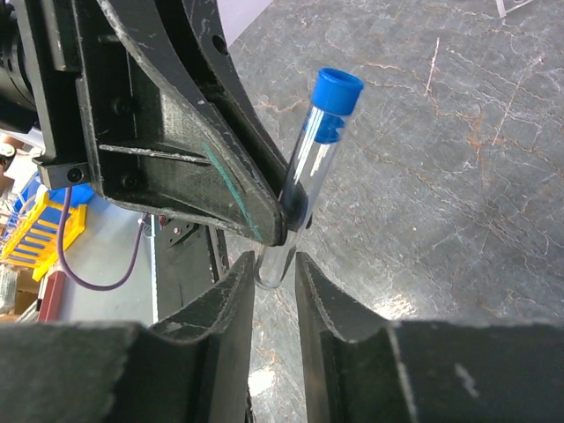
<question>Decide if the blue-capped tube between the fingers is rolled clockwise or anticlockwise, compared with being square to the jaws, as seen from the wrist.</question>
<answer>Clockwise.</answer>
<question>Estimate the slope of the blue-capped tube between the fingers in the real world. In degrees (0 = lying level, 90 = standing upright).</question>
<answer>35°.</answer>
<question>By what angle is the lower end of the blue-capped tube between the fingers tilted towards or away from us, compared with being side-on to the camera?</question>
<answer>38° away.</answer>
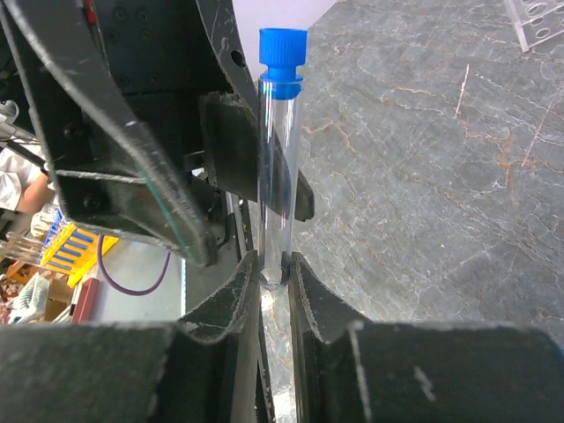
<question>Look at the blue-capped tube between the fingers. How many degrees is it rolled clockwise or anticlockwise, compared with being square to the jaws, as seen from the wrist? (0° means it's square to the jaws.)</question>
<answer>2° clockwise.</answer>
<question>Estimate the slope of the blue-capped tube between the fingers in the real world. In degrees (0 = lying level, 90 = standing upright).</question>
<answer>42°.</answer>
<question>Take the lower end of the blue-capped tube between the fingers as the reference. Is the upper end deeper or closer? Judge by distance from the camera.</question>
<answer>Closer.</answer>
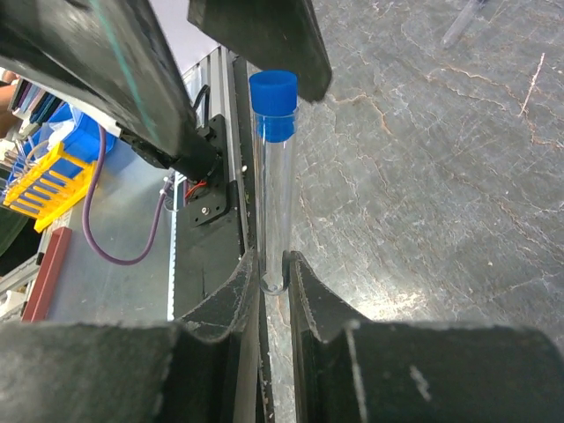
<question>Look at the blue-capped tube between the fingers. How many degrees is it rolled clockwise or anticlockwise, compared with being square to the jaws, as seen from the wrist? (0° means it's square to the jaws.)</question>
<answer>2° clockwise.</answer>
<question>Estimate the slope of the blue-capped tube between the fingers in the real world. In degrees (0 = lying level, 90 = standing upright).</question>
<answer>50°.</answer>
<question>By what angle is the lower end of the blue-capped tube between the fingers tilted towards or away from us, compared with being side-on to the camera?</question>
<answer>40° away.</answer>
